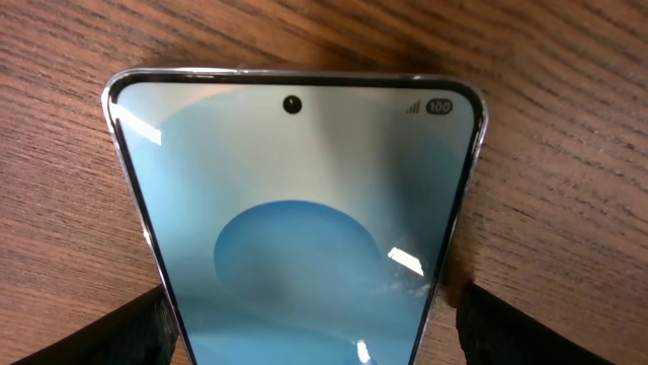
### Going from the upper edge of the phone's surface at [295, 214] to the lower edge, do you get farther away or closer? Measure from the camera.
farther away

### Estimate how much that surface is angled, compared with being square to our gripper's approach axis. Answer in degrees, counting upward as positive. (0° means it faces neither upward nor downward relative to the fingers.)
-4

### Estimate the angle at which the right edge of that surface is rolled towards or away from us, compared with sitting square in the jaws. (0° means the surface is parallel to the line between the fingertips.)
away by 1 degree

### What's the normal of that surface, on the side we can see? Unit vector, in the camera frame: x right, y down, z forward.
(0.01, 0.50, -0.87)

